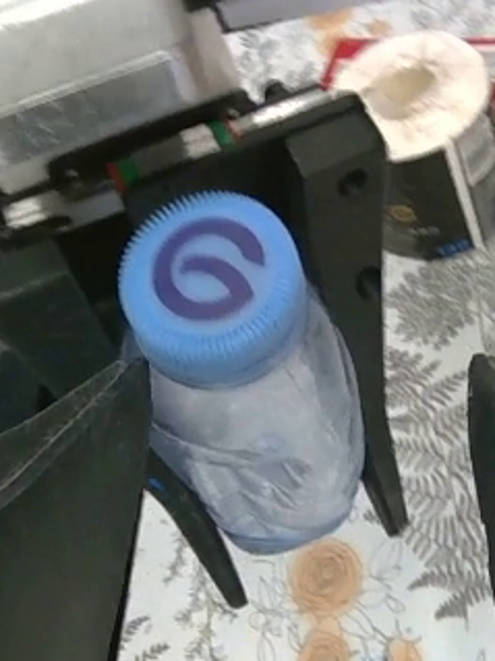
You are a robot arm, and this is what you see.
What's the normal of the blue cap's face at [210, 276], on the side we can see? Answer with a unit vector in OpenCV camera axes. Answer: (-0.13, -0.27, -0.95)
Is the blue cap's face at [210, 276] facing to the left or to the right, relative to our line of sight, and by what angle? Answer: Left by 10°
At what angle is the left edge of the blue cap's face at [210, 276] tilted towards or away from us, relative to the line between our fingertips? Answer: Away by 3°
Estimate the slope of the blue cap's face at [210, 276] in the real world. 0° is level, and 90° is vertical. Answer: 20°
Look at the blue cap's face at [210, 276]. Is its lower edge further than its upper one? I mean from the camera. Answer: No
